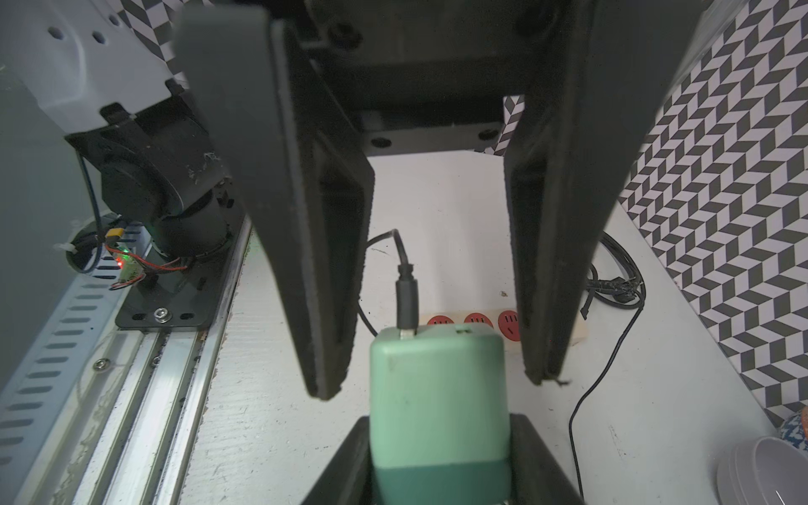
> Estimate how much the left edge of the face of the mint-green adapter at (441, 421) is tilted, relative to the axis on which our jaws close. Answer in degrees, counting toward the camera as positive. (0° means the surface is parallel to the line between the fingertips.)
1
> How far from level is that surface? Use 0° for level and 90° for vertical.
34 degrees
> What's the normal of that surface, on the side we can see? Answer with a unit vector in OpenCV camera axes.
(-0.04, -0.15, -0.99)
